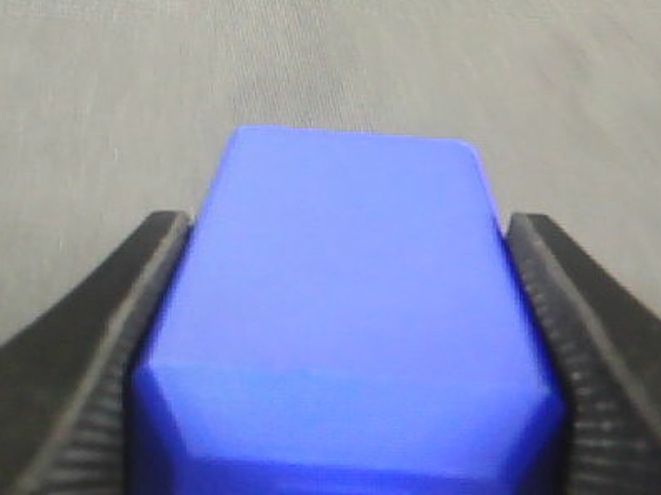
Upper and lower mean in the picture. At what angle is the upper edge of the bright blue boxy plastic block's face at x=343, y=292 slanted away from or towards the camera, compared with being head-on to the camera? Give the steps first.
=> Normal (right, down, forward): [0.06, -0.89, -0.45]
Result: away by 60°
